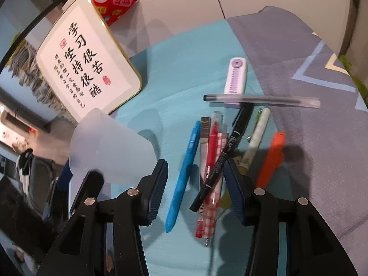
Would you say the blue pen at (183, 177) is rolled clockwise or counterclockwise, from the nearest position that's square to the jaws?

CW.

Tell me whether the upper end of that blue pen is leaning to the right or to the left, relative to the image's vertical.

Right.

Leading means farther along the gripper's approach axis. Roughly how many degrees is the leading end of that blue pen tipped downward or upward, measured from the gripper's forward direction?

56 degrees up.

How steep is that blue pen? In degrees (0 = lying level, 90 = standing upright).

0 degrees.

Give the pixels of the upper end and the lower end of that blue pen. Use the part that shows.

(199, 121) and (167, 232)

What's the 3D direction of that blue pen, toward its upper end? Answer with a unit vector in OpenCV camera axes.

(0.28, -0.93, 0.21)

